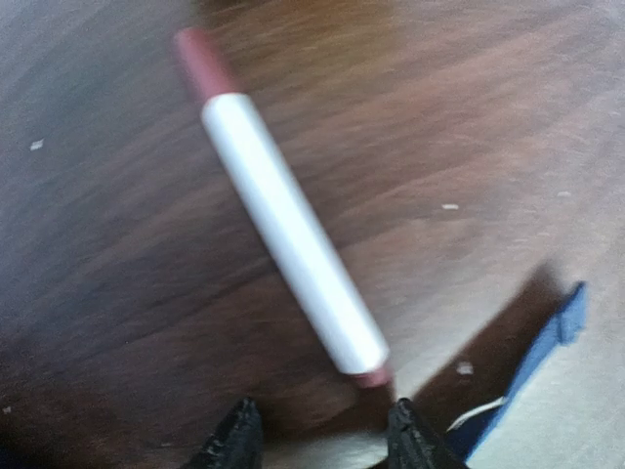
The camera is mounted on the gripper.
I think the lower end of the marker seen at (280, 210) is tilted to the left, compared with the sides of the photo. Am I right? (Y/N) N
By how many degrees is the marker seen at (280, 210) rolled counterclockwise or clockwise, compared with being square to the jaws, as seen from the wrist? 31 deg CCW
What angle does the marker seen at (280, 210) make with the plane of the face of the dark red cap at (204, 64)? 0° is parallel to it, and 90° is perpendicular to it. 1 deg
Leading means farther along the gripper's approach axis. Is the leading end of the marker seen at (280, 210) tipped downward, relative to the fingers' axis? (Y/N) N
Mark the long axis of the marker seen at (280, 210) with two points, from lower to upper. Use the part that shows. (378, 388) and (185, 29)
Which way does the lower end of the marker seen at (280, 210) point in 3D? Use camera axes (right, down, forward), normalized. [0.48, 0.88, -0.01]
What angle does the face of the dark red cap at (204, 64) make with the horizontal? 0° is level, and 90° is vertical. 0 deg
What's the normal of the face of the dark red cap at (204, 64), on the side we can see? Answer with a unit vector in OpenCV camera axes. [0.00, -0.02, -1.00]
